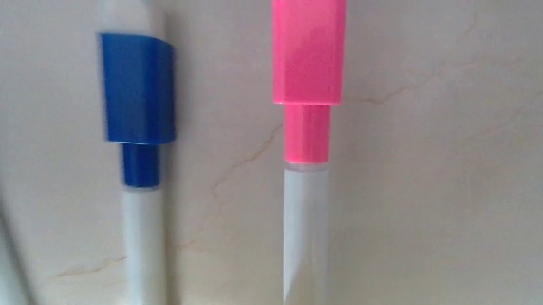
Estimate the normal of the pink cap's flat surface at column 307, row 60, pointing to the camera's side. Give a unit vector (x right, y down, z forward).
x=-0.12, y=0.15, z=-0.98
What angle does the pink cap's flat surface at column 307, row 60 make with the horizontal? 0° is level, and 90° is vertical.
5 degrees
